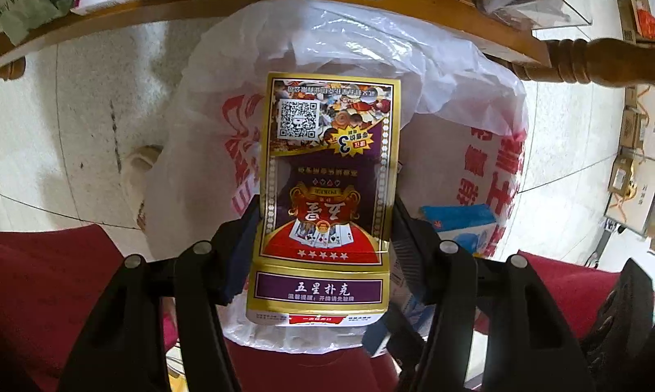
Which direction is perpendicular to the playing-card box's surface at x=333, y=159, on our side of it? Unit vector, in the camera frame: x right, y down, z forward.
x=0.00, y=0.19, z=-0.98
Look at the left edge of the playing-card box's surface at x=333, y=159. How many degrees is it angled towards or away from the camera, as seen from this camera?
Towards the camera by 1°.
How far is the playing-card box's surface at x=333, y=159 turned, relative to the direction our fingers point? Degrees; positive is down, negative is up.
-18
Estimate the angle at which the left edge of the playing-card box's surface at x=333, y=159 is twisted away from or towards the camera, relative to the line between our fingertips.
Away from the camera by 1°.
